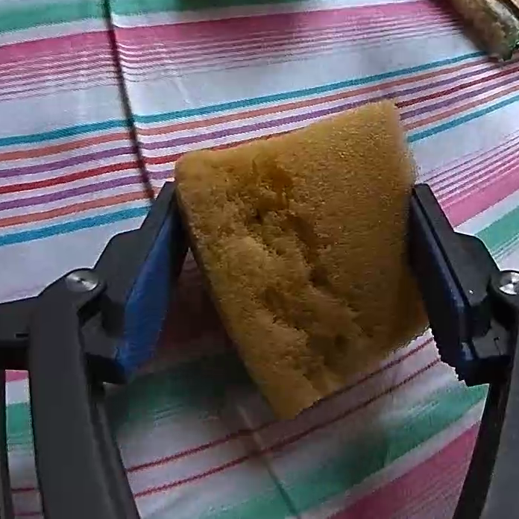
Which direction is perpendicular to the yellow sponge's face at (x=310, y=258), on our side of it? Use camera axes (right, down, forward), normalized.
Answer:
(0.10, 0.14, -0.99)
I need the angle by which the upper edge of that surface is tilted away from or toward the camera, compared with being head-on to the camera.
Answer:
Toward by 8°
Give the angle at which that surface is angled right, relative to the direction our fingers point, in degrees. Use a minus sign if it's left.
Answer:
11
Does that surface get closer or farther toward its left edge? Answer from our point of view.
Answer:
Closer
